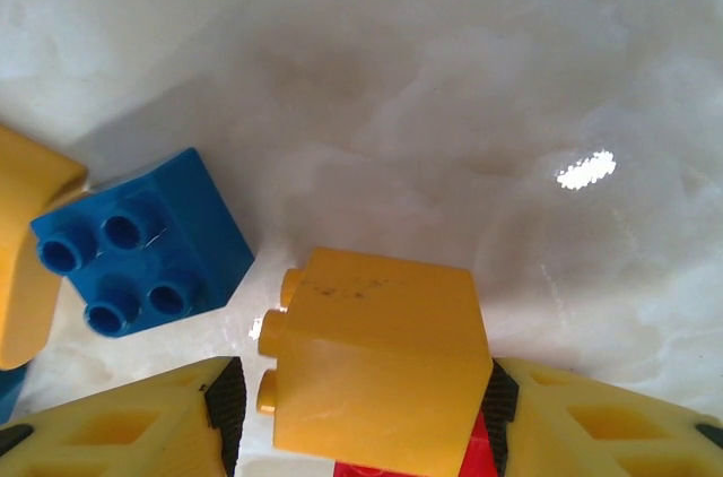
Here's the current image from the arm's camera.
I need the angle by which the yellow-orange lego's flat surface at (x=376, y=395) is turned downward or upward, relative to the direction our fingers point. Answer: Up by 5°.
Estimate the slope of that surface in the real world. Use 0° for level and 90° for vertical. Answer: 3°.
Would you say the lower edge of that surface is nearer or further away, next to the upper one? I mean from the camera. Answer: Further away.
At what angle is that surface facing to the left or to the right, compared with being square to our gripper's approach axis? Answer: Left by 6°.
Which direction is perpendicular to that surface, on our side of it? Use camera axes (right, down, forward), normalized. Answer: x=-0.10, y=0.41, z=-0.91
